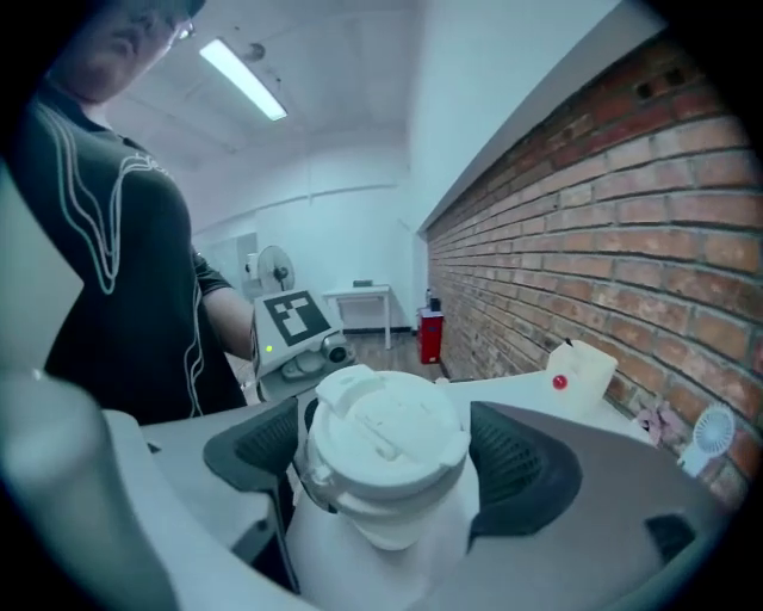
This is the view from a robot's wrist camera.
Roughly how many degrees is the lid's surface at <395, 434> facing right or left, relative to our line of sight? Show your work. Normal (right, down, forward): (-0.05, -0.94, -0.34)
Result: 0°.
